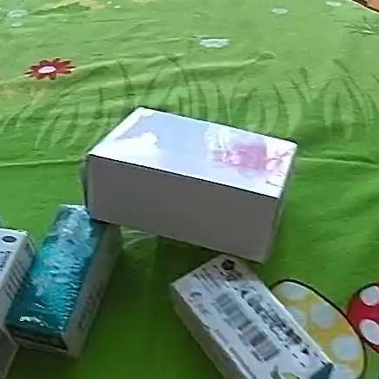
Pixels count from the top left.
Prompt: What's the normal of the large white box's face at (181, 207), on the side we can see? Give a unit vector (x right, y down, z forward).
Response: [-0.29, 0.43, -0.85]

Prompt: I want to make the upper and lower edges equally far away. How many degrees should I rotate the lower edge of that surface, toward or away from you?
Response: Turn it 29° toward me.

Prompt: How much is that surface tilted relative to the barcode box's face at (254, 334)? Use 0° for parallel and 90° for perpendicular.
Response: 70°.

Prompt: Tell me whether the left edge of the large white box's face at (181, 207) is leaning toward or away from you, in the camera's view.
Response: Away from me.

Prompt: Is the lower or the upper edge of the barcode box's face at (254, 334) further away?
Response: The upper edge.

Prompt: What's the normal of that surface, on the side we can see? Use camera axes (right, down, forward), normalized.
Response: [-0.11, -0.69, -0.71]

